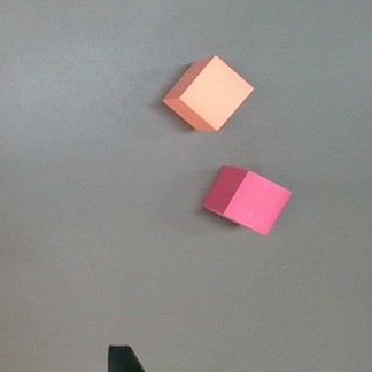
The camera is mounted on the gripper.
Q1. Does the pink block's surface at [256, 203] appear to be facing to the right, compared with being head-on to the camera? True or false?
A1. true

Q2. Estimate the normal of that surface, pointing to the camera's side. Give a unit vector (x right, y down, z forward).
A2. [0.37, 0.14, -0.92]

